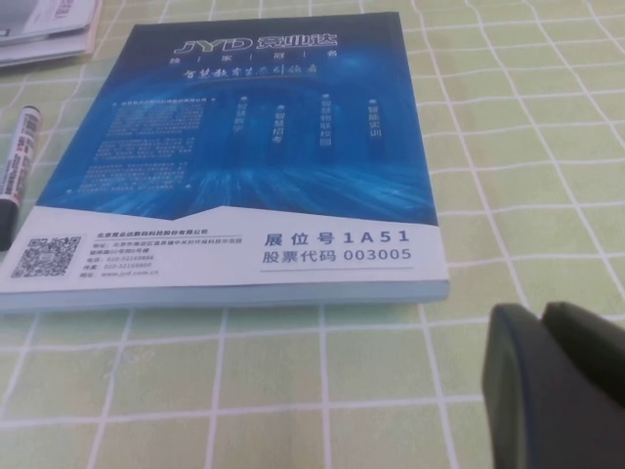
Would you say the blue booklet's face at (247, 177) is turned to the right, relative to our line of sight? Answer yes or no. No.
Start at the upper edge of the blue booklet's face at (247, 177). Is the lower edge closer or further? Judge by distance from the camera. Closer.
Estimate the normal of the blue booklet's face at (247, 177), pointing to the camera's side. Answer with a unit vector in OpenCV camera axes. [-0.09, -0.72, -0.69]
